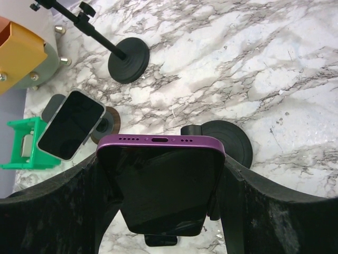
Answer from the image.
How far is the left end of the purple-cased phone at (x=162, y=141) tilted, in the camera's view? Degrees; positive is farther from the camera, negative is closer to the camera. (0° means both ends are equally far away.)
1

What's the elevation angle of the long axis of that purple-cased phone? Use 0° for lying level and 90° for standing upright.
27°

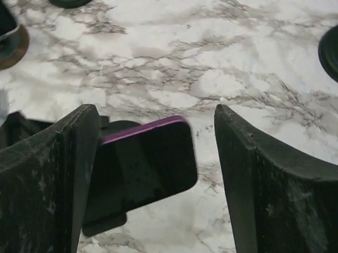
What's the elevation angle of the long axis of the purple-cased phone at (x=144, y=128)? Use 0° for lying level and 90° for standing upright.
7°

